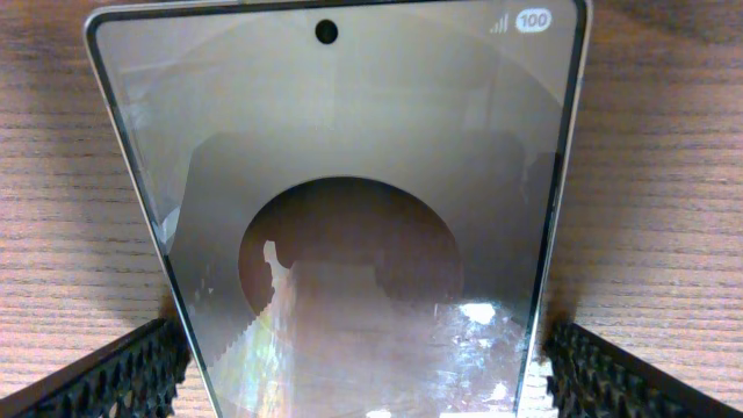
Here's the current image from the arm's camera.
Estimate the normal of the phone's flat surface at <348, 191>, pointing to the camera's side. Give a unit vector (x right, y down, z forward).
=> x=-0.02, y=0.43, z=-0.90
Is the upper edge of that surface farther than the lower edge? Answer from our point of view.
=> no
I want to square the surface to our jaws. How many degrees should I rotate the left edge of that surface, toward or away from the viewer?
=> 0 deg
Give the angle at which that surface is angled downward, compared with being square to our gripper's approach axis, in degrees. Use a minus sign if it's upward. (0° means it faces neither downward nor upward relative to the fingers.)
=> -1
